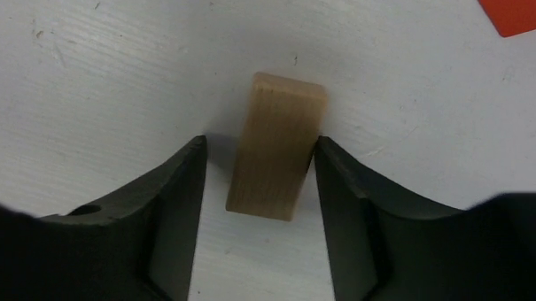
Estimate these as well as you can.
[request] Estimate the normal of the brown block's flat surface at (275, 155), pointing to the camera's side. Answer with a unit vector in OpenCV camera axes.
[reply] [-0.01, 0.48, -0.88]
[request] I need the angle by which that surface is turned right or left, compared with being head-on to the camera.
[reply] 0°
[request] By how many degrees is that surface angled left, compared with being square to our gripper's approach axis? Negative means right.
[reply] 1
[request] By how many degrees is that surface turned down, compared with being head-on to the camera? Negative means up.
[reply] 30
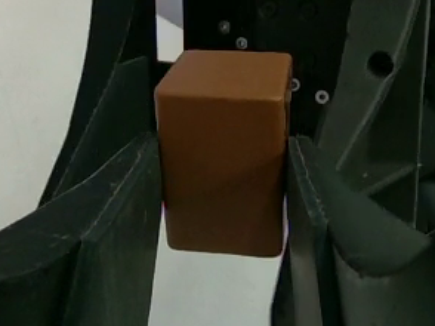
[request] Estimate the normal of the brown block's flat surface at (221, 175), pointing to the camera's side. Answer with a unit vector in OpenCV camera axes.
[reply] [-0.17, 0.49, -0.85]
